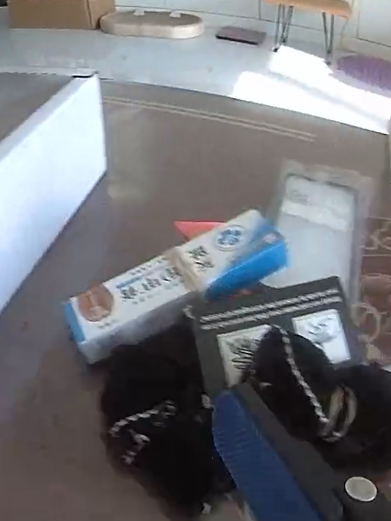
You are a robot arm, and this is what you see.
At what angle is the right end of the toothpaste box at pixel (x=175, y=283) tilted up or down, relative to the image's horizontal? 28 deg up.
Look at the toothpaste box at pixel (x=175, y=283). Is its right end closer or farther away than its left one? Farther away.
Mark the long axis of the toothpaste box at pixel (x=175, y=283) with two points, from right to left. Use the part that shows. (x=275, y=227) and (x=72, y=336)
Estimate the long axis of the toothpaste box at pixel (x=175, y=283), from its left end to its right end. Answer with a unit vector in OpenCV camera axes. x=0.87, y=-0.46, z=0.19
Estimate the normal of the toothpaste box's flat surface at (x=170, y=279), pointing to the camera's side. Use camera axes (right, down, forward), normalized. x=-0.17, y=-0.66, z=-0.74
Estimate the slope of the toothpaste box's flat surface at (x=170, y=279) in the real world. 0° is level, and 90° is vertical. 16 deg.
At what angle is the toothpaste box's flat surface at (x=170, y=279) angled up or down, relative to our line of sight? 40 deg up.
